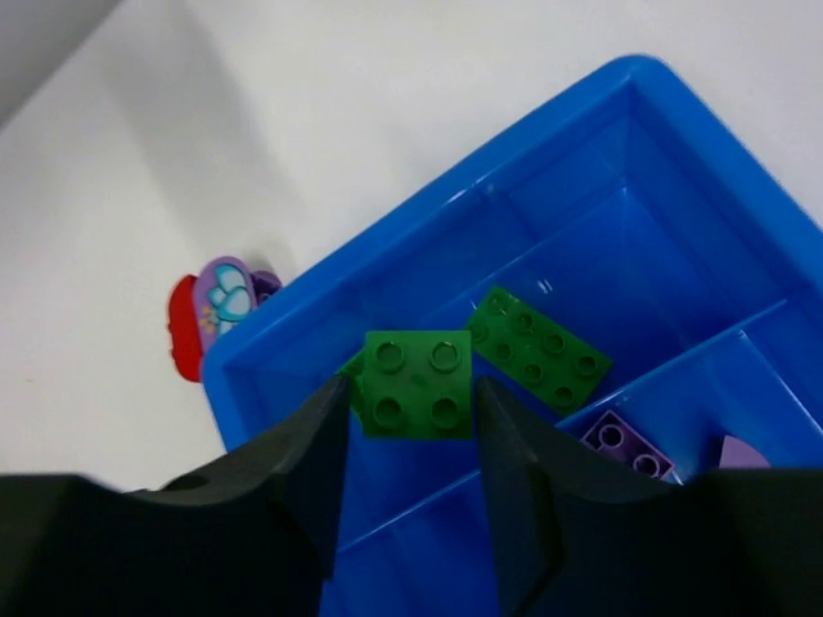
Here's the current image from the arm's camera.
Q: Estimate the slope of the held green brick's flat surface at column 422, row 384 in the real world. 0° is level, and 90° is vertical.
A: 23 deg
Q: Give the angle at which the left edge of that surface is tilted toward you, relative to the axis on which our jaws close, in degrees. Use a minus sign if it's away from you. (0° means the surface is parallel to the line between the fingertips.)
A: 1
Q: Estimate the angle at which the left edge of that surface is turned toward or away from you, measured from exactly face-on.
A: Toward me by 2 deg
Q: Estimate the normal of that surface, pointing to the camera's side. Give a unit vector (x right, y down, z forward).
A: (0.01, -0.22, -0.98)
